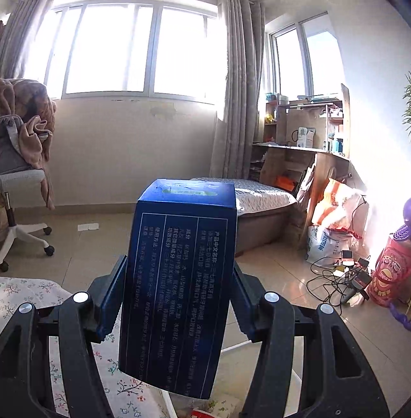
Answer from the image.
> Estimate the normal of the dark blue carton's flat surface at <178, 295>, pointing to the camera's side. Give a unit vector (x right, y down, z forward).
[-0.02, -0.26, -0.96]
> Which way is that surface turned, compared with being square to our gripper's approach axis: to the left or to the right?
Left.
